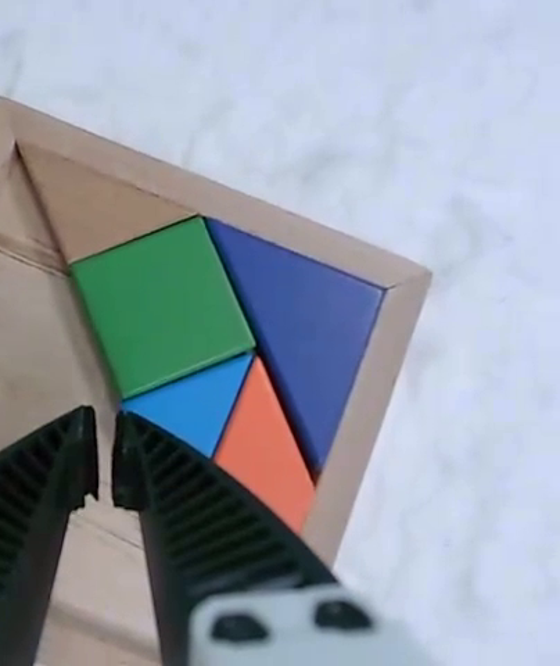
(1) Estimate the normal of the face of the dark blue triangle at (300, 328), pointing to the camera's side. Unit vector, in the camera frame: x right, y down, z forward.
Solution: [0.26, -0.16, -0.95]
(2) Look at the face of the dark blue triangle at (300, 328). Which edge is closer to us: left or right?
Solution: The left edge.
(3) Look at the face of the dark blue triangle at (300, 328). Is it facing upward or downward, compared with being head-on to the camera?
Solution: Upward.
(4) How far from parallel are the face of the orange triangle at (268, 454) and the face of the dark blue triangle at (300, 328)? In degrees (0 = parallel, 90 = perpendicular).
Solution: 3 deg.
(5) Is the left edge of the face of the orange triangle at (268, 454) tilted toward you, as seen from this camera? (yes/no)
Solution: Yes.
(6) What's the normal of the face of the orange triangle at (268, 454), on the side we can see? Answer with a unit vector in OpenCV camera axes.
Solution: [0.27, -0.12, -0.95]
